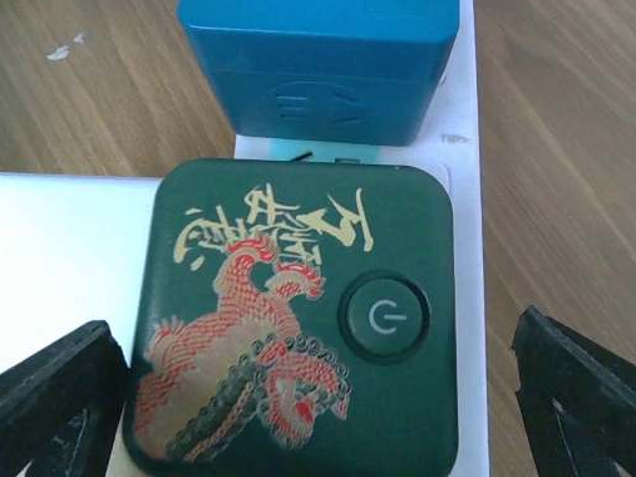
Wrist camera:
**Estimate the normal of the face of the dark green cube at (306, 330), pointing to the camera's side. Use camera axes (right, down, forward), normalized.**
(-0.03, -0.20, -0.98)

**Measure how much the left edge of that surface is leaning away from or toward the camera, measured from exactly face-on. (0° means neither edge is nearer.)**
away from the camera by 3 degrees

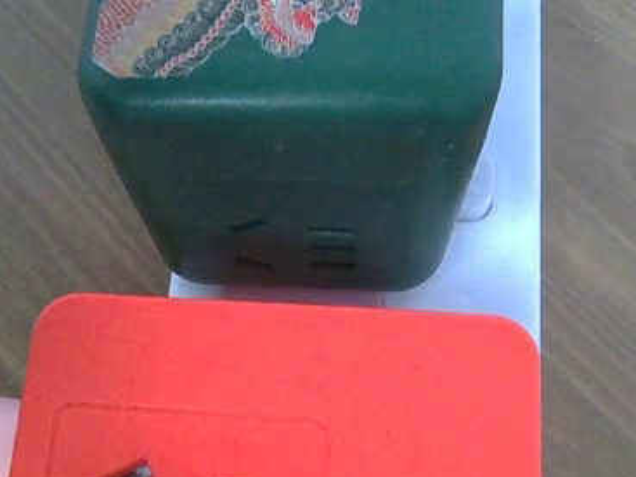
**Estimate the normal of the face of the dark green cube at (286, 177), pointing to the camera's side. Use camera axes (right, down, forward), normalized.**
(-0.04, 0.87, -0.50)

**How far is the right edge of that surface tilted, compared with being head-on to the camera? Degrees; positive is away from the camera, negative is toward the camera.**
-6

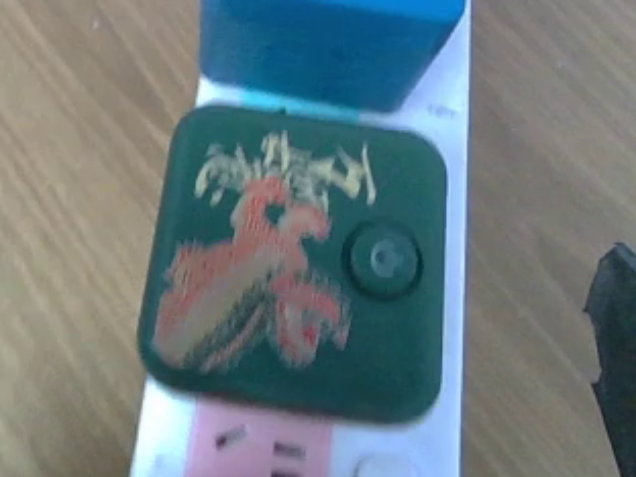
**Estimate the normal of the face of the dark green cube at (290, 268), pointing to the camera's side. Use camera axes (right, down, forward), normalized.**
(0.15, -0.19, -0.97)

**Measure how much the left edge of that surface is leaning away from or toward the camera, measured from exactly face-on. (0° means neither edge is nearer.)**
toward the camera by 7 degrees

